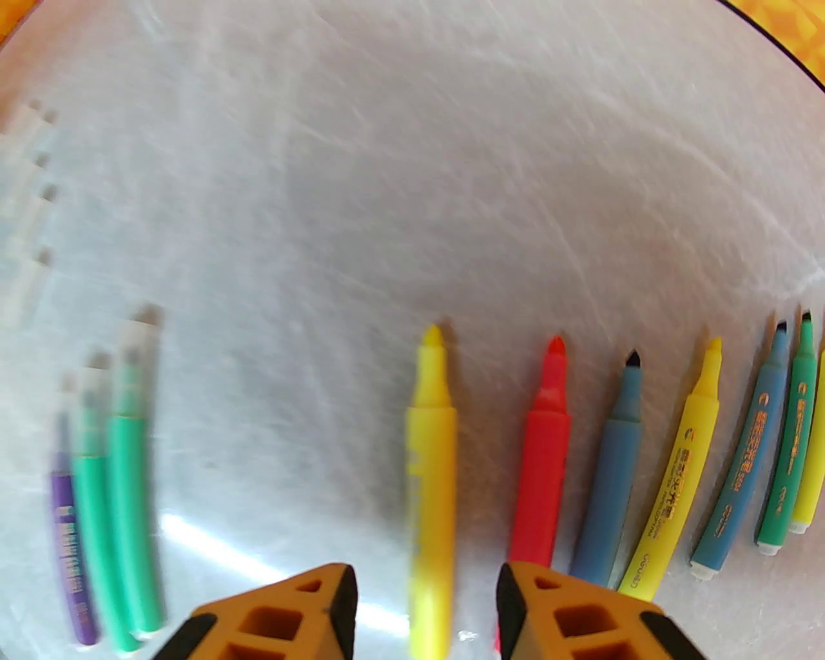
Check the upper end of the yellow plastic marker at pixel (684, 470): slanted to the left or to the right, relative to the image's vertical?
right

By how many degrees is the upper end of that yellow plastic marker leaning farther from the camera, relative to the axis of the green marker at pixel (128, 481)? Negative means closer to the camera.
10

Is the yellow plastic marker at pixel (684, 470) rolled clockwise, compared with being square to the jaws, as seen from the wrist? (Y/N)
Y

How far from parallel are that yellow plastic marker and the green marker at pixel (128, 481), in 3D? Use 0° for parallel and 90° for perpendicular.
21 deg

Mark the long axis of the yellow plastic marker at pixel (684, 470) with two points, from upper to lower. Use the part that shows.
(715, 337) and (634, 597)

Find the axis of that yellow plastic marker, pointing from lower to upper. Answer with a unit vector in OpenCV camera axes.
x=0.35, y=-0.92, z=0.18

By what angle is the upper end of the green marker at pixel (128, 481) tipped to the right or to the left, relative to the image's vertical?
2 deg left

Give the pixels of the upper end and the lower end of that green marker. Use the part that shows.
(136, 321) and (148, 636)

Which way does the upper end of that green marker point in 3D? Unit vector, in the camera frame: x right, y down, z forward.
x=0.00, y=-0.97, z=0.24

